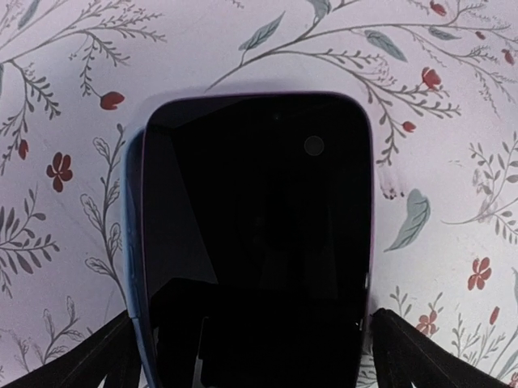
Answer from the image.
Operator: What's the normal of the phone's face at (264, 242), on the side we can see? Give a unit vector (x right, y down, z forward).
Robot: (-0.01, -0.03, -1.00)
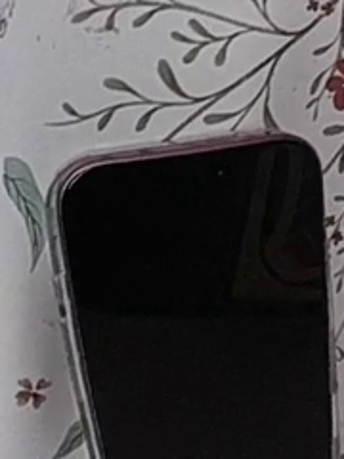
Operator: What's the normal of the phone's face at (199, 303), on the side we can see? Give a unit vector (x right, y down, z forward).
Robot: (0.21, 0.29, -0.93)
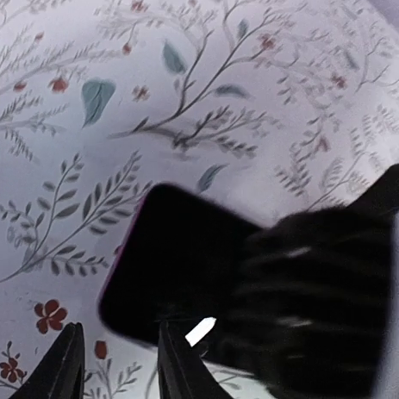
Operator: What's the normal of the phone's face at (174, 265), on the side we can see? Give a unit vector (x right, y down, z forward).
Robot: (0.32, -0.26, -0.91)
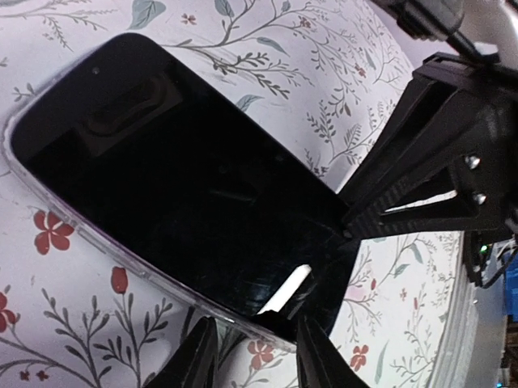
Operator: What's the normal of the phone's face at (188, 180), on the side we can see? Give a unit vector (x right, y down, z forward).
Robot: (0.54, -0.20, -0.82)
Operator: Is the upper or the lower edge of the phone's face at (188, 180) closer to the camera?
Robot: lower
